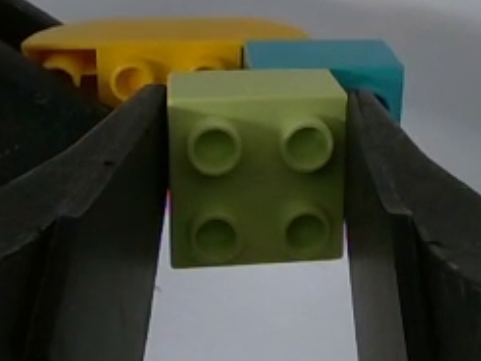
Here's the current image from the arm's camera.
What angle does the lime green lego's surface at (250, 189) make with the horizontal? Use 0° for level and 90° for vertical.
24°

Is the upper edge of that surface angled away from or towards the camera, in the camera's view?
towards

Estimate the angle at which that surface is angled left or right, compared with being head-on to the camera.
4° right

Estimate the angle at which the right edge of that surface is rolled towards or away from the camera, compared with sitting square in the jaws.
7° away

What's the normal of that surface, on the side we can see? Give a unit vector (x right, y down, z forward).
[0.06, 0.41, -0.91]

